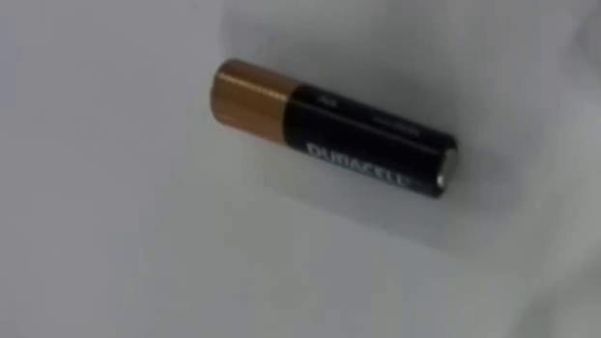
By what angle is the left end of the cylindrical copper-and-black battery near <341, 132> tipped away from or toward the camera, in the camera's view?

21° away.

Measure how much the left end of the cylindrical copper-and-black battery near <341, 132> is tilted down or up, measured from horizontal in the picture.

21° up.

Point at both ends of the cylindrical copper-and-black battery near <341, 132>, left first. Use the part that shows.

<213, 83> and <452, 174>

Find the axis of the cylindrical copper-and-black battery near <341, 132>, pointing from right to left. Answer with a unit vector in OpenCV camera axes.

[-0.88, -0.31, 0.37]

